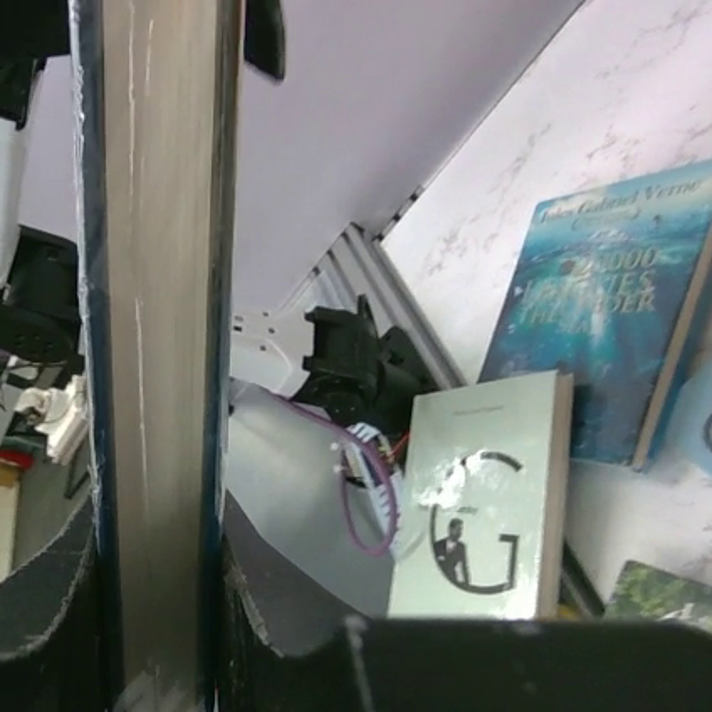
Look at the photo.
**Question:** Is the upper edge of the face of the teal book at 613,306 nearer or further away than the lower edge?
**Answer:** further away

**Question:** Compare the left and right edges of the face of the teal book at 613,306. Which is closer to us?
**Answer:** right

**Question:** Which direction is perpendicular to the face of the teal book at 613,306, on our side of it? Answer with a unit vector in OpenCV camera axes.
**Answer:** [-0.76, -0.37, -0.54]

